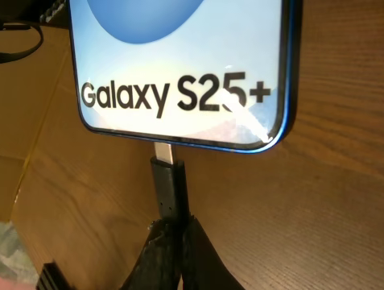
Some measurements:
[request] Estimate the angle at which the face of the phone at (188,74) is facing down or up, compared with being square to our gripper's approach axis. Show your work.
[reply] Normal (right, down, forward): x=-0.43, y=0.23, z=-0.87
Fingers: x=-0.07, y=-0.42, z=0.91
Result: up by 9°
